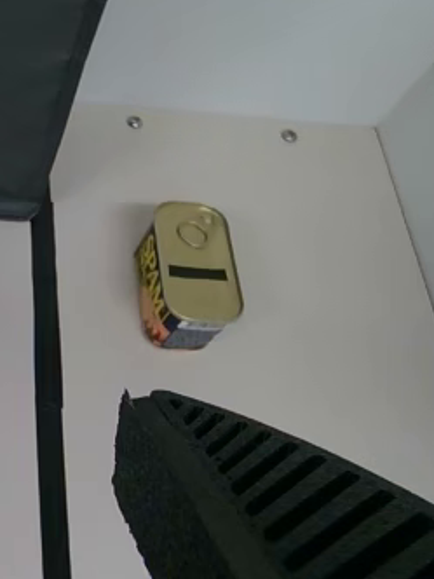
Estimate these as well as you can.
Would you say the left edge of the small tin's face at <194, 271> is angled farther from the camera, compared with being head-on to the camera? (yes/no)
no
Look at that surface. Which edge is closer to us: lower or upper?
the lower edge
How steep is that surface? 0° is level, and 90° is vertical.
2°
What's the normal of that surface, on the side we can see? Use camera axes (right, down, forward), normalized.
x=0.38, y=-0.53, z=-0.76
